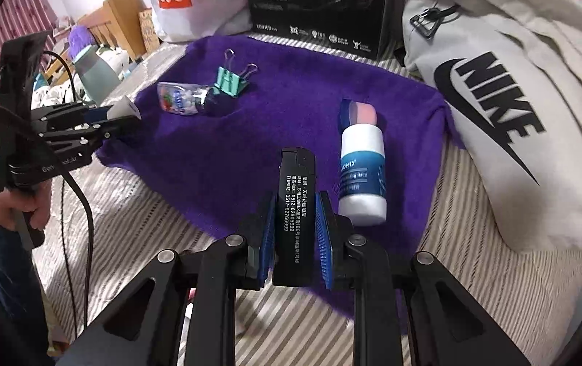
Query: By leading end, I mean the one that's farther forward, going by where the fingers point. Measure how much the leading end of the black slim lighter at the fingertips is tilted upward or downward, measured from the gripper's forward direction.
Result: upward by 44 degrees
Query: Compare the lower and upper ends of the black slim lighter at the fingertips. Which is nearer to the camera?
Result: the lower end
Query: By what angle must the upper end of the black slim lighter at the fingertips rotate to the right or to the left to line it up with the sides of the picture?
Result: turn it to the left by 3 degrees
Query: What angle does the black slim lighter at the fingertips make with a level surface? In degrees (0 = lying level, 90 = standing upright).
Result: 3 degrees
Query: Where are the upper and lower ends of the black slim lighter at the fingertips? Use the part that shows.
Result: (x=299, y=147) and (x=291, y=286)
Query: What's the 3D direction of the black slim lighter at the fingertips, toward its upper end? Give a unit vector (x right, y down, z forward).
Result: x=0.06, y=-0.94, z=0.34
